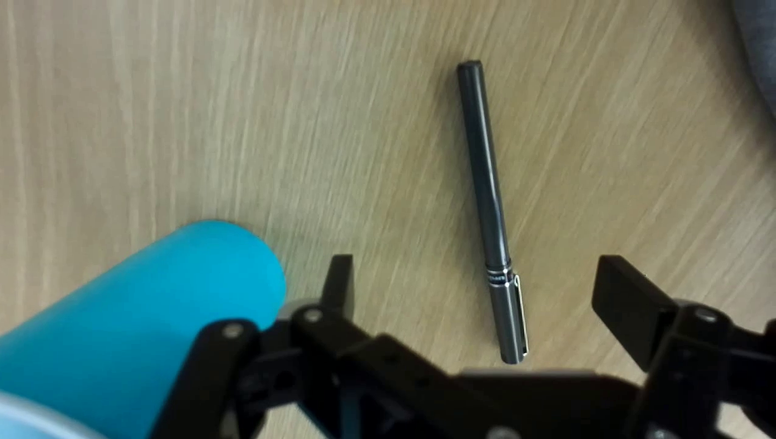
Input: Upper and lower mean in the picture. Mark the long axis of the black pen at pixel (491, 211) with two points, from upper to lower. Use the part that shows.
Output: (466, 61) and (515, 363)
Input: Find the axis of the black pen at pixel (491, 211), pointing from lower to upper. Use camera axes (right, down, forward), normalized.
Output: x=-0.23, y=-0.90, z=-0.36
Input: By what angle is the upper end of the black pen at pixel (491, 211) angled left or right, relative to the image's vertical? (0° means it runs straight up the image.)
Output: left by 9 deg
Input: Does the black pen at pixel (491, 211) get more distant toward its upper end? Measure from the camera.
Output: nope
